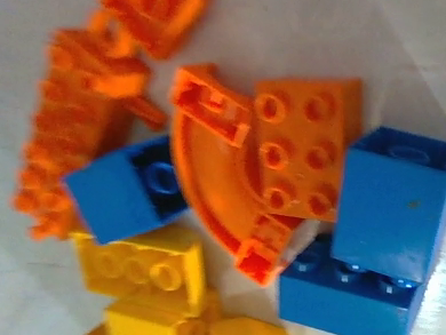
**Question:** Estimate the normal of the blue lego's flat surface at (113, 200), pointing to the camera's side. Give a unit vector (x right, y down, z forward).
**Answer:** (-0.58, 0.27, -0.76)

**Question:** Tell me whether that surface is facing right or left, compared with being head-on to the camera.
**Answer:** Left

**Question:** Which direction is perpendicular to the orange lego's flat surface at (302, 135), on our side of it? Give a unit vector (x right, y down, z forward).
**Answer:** (-0.53, 0.26, -0.81)

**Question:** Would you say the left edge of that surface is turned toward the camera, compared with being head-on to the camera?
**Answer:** Nope

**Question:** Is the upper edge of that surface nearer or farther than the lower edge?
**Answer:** Nearer

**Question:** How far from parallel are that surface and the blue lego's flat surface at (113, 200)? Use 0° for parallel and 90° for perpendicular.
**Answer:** 4°

